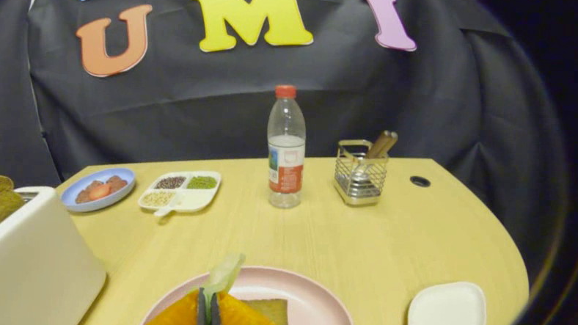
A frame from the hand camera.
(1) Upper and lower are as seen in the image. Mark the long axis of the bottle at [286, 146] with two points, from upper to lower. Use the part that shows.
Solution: [284, 85] and [283, 208]
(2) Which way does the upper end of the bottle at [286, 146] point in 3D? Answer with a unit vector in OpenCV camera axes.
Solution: x=0.03, y=-0.96, z=-0.29
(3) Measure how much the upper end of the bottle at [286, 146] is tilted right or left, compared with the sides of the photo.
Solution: right by 1°
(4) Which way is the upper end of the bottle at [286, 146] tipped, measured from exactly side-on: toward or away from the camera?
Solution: toward
